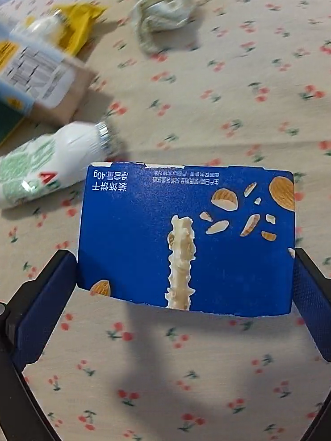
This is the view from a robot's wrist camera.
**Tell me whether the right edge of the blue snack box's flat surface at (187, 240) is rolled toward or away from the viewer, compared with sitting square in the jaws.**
toward

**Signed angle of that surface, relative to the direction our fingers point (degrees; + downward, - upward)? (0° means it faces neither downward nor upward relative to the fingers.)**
-31

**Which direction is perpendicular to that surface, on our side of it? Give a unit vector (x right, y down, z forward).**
x=-0.22, y=-0.13, z=-0.97

